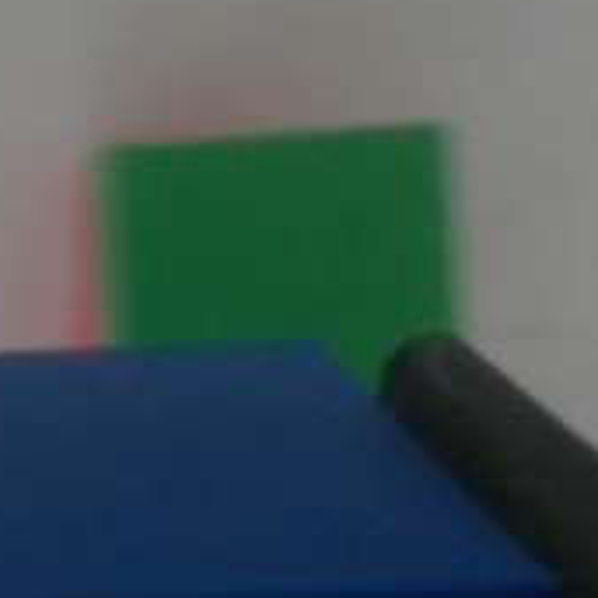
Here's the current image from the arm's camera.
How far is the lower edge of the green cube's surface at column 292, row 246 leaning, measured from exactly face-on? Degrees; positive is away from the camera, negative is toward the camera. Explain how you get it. Normal (right, down, forward): [0.29, -0.02, -0.96]
Result: -3
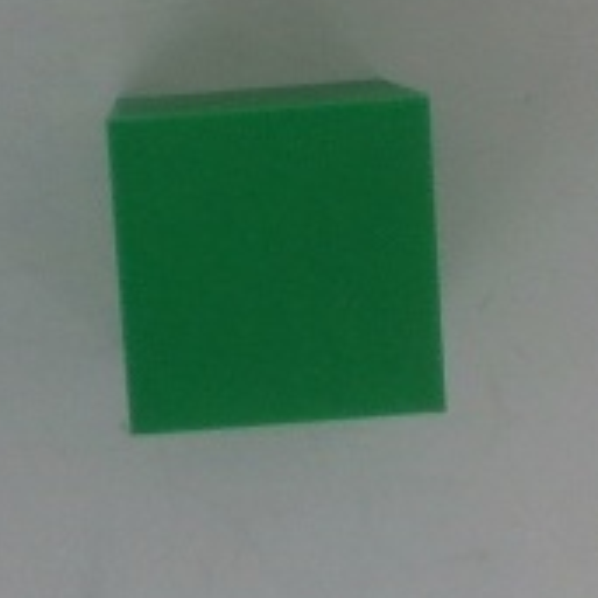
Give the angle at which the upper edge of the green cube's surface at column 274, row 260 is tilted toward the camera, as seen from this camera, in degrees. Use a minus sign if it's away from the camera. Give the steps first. Normal (right, down, forward): [0.11, 0.14, -0.98]
Result: 6
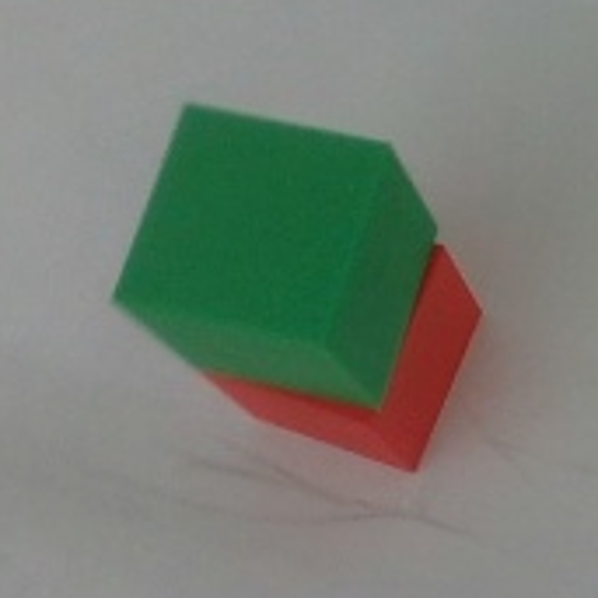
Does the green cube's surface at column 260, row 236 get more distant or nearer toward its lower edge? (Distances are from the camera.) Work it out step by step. Normal (right, down, forward): [-0.29, -0.29, -0.91]
Result: nearer
